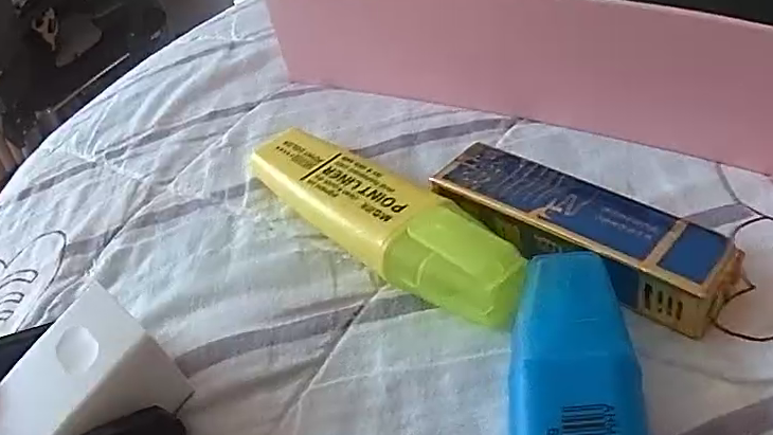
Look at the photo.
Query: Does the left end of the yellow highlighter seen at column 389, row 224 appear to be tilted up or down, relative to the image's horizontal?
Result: Up.
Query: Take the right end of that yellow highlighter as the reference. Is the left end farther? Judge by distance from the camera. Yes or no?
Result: Yes.
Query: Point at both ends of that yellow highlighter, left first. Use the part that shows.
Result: column 261, row 139 and column 520, row 307
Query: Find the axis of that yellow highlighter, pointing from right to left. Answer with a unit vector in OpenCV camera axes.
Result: [-0.60, -0.38, 0.70]
